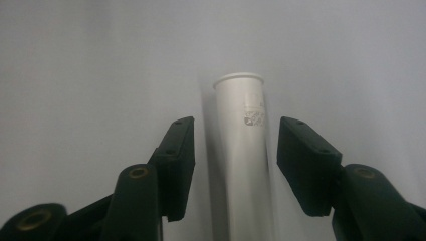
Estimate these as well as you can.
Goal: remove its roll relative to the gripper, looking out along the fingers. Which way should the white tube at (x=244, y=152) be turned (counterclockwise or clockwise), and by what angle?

turn it 4 deg clockwise

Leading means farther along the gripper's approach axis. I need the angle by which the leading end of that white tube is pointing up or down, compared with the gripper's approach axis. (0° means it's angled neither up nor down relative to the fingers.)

62 deg up

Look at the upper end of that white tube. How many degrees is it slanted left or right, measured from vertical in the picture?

5 deg left

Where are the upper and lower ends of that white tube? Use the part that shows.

(x=238, y=73) and (x=252, y=240)

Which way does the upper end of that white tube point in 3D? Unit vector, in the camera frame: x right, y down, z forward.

(-0.06, -0.98, 0.17)

